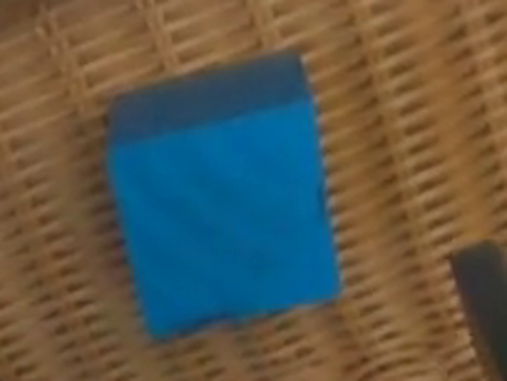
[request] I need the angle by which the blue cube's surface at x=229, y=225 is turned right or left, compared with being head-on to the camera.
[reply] right by 1 degree
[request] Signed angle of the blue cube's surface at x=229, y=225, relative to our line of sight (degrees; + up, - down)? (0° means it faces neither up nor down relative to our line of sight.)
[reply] -18
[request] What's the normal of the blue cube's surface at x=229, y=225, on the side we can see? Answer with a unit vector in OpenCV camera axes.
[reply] (0.02, 0.30, -0.95)
